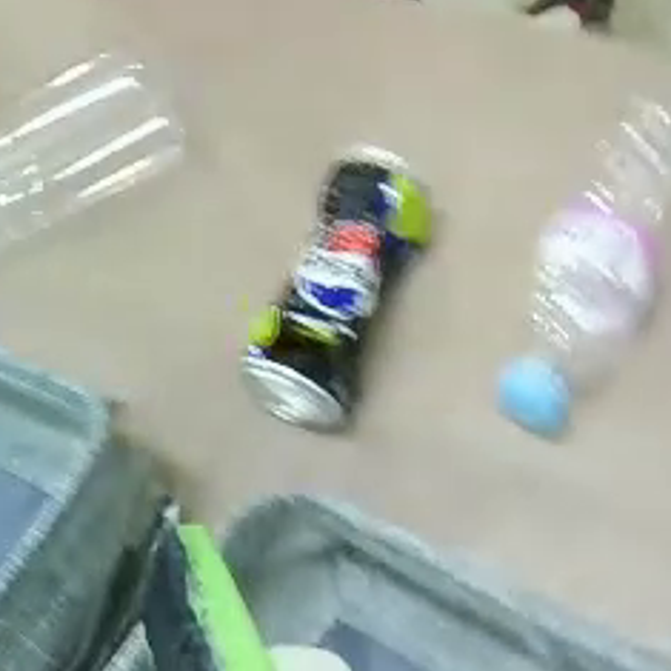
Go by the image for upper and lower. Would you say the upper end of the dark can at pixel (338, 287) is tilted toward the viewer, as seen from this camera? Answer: No
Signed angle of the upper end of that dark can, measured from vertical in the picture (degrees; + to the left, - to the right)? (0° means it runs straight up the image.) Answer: -24
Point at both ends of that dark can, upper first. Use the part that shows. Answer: (395, 157) and (277, 416)
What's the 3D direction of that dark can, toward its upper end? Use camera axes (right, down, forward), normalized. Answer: x=0.40, y=-0.83, z=0.39
